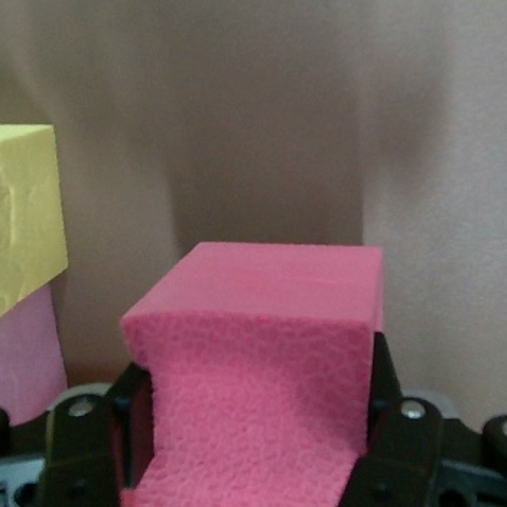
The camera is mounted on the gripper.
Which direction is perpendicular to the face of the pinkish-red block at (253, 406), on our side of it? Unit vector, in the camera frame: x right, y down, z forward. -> x=-0.21, y=0.35, z=-0.91
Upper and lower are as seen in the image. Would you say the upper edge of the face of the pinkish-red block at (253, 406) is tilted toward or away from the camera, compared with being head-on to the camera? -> toward
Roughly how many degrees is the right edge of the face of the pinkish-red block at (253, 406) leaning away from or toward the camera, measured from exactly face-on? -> toward by 14 degrees
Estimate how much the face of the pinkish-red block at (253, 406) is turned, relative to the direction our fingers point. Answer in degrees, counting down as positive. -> 7
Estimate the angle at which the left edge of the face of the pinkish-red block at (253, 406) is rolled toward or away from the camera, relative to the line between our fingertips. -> away by 7 degrees
